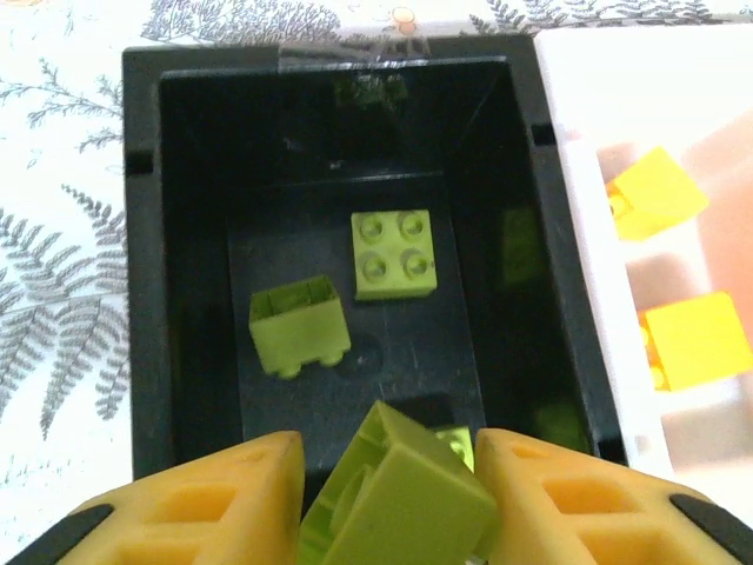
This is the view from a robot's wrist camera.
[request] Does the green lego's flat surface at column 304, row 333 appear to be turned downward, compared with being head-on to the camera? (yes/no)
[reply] Yes
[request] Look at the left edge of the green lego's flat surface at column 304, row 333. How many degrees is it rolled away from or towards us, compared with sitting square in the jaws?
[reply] Towards by 11°
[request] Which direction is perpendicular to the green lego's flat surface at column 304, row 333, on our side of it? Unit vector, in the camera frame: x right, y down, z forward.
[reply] [0.16, 0.15, -0.98]
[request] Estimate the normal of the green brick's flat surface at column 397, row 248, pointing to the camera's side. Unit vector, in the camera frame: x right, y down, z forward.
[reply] [0.10, -0.14, -0.98]
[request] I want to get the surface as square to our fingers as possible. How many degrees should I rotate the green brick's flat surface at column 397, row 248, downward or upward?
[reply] Turn it down by 34°
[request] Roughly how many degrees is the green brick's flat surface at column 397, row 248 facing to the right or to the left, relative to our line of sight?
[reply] Right by 9°
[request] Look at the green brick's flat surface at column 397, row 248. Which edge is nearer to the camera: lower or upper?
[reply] Lower
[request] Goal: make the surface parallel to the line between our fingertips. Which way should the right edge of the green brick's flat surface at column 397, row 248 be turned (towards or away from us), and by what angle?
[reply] Turn it towards us by 7°
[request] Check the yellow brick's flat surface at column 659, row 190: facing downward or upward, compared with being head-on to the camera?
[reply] Up
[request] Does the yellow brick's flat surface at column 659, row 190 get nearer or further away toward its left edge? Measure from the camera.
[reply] Nearer
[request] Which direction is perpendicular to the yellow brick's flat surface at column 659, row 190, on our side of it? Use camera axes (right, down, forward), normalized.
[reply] [0.08, -0.17, -0.98]
